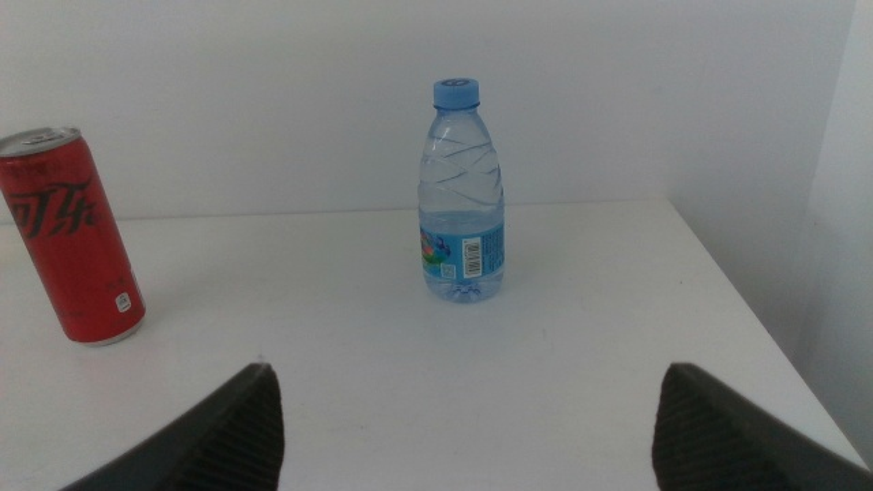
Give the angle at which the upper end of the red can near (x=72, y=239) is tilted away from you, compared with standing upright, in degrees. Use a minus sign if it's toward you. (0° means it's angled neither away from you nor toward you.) 0
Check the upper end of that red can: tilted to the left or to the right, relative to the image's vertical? To the left.
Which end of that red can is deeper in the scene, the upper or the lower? The lower end.
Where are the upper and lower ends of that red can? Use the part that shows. (x=28, y=131) and (x=114, y=342)
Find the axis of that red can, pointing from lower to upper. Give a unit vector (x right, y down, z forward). [-0.08, -0.88, -0.47]
